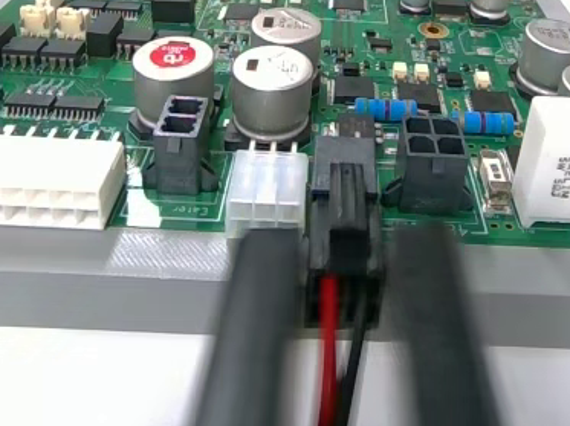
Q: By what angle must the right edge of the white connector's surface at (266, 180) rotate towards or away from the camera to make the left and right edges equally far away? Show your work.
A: Normal (right, down, forward): (0.07, -0.60, -0.80)
Result: turn it 4° towards the camera
